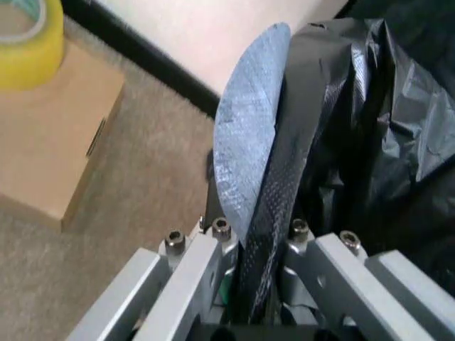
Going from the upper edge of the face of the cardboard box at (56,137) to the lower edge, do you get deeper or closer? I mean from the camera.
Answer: Closer
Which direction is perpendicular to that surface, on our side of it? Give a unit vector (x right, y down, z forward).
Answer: (0.53, -0.36, -0.77)
